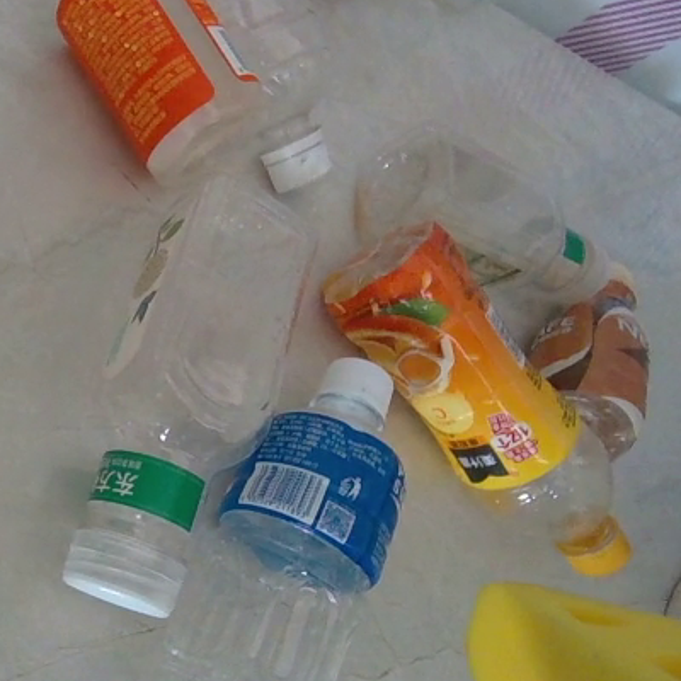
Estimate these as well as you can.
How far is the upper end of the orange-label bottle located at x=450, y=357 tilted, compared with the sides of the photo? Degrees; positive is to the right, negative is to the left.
-38
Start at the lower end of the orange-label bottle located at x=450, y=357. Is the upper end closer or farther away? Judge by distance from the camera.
closer
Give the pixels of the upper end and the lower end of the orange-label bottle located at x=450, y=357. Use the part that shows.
x=365, y=250 and x=542, y=475
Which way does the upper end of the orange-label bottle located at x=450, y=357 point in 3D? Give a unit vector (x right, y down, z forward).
(-0.59, -0.75, -0.31)
